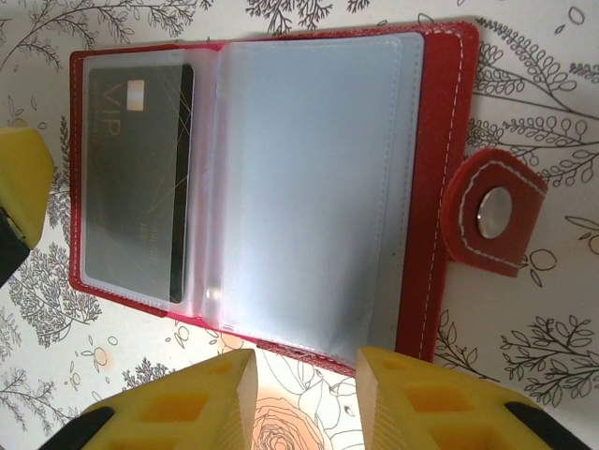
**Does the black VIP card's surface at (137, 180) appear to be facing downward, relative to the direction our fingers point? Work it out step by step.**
Normal (right, down, forward): (-0.41, 0.09, -0.91)
Fingers: (0.00, -0.42, 0.91)
Result: No

